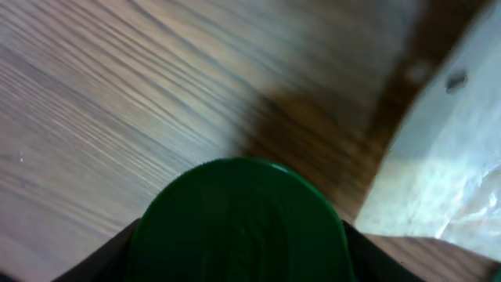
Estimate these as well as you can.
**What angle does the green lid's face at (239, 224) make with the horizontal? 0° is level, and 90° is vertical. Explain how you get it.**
Normal (right, down, forward): [0.00, -0.26, -0.97]
Up: [-0.24, 0.44, -0.86]
Result: 44 degrees

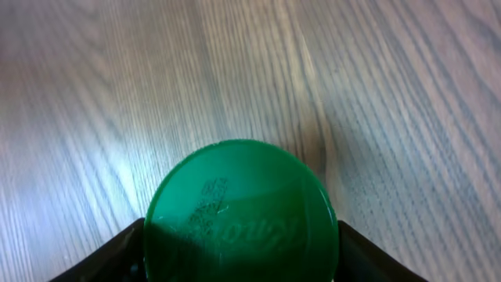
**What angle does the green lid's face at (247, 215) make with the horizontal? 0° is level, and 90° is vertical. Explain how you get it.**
Normal (right, down, forward): [-0.03, -0.15, -0.99]
Up: [-0.19, -0.01, -0.98]
Result: 12 degrees

